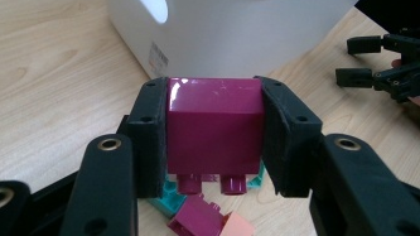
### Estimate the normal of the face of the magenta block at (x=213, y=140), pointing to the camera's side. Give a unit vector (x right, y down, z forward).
(0.05, 0.39, -0.92)

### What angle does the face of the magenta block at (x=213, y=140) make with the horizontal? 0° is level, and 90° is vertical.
53 degrees

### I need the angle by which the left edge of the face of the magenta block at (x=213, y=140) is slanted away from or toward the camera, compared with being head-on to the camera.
4 degrees toward

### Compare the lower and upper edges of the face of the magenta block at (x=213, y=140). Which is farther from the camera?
lower

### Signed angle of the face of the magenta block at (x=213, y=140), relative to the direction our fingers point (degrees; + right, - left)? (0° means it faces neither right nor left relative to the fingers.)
-2

